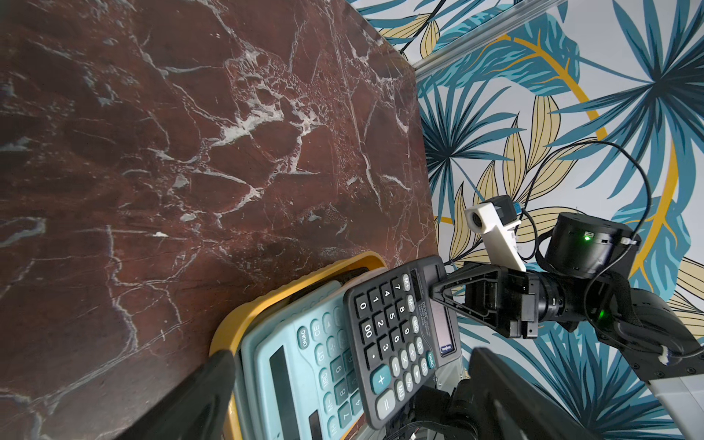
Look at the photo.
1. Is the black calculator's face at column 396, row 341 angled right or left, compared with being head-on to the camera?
Right.
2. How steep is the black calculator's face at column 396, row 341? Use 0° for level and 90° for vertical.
11°.
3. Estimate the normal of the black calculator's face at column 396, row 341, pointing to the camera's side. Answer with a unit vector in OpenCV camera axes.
[0.64, -0.18, -0.75]
